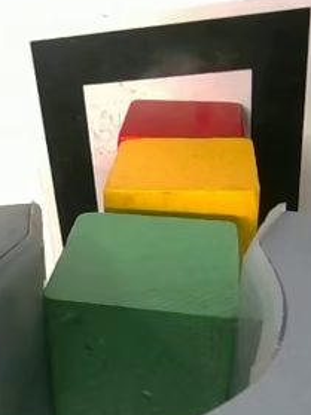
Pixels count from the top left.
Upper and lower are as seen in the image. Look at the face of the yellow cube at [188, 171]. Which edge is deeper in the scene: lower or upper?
The upper edge

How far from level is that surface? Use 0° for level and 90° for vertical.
88 deg

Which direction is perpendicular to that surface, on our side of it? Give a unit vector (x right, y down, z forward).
[-0.01, -0.88, -0.47]

